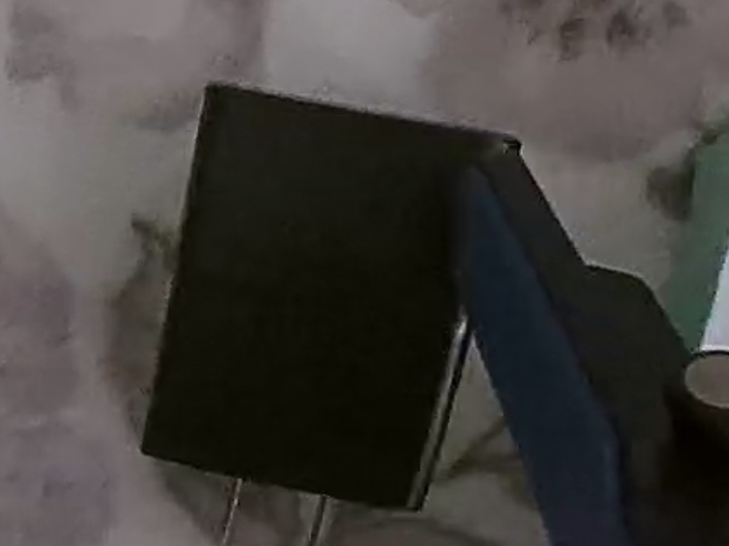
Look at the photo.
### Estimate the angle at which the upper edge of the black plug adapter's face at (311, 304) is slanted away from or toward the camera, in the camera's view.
Toward by 7 degrees

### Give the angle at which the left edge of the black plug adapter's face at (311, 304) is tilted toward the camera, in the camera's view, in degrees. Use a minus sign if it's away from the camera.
1

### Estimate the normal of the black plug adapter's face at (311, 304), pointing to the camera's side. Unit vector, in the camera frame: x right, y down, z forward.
x=0.06, y=0.10, z=-0.99

